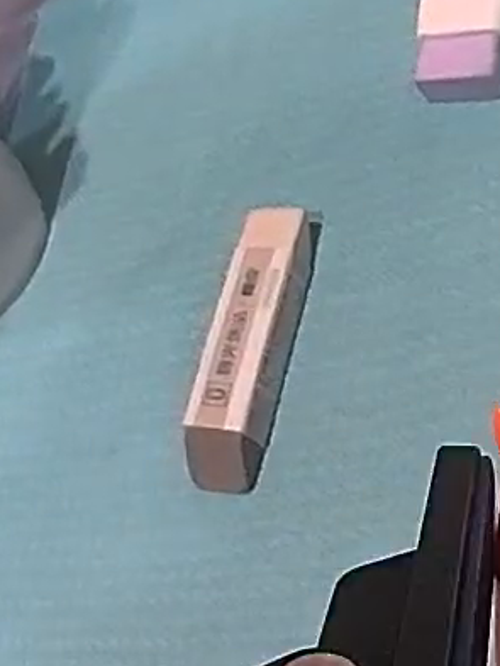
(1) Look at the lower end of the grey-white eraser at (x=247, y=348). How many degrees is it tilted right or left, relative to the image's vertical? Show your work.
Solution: Ends: lower (x=212, y=493); upper (x=286, y=204)
Result: 14 degrees left
